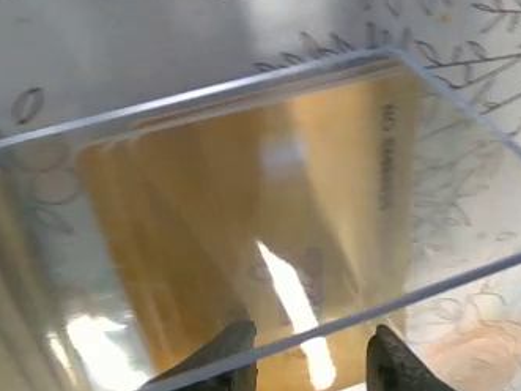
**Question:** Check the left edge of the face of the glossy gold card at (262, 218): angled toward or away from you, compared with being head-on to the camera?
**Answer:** toward

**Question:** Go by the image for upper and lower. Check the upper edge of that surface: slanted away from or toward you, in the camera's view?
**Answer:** toward

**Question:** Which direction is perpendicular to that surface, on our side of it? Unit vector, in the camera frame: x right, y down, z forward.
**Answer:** (0.29, 0.47, -0.84)

